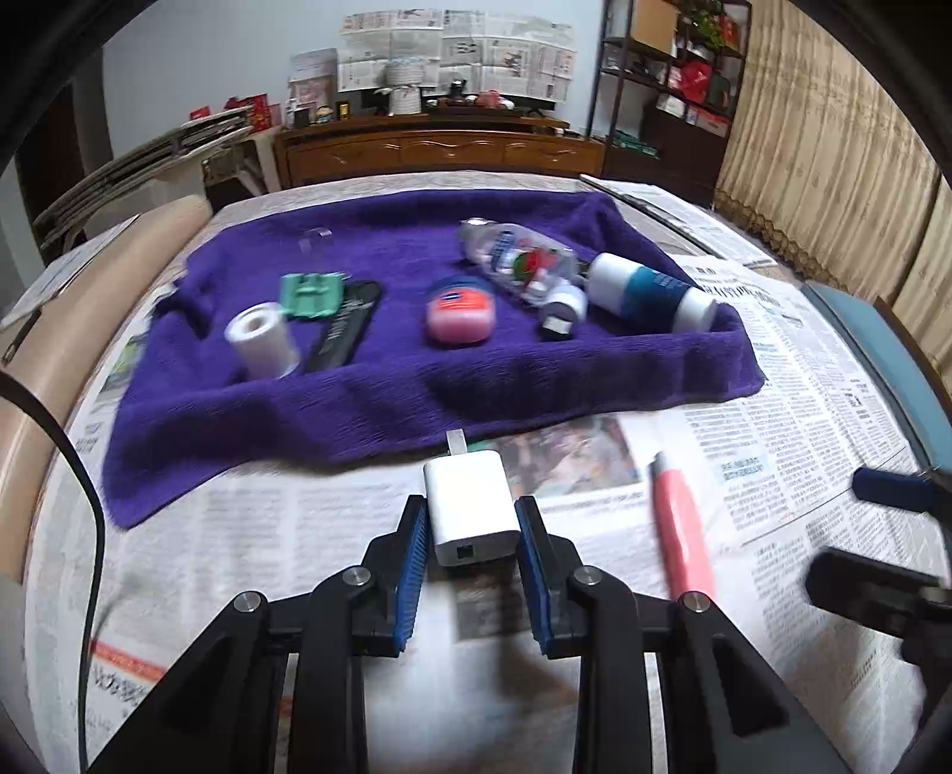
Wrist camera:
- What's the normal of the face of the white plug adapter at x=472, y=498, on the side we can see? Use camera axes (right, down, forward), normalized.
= (0.02, -0.67, -0.75)
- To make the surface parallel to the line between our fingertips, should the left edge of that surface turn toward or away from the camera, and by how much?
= 0 degrees
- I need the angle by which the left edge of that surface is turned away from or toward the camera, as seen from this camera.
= toward by 1 degree
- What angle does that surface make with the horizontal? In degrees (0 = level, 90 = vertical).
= 3 degrees
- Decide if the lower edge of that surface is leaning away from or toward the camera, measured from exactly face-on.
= toward
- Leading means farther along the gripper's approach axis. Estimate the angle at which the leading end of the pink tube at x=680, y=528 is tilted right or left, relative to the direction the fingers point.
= right by 2 degrees
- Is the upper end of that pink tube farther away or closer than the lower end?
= farther away
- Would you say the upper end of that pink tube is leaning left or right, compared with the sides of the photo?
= left
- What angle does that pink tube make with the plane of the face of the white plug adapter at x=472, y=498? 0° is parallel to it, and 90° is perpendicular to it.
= 1 degree
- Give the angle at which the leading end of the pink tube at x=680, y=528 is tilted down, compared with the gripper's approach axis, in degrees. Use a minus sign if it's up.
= -36
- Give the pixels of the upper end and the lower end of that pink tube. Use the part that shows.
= x=660, y=452 and x=693, y=604
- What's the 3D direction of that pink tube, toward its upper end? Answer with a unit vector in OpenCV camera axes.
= (0.01, -0.73, 0.68)
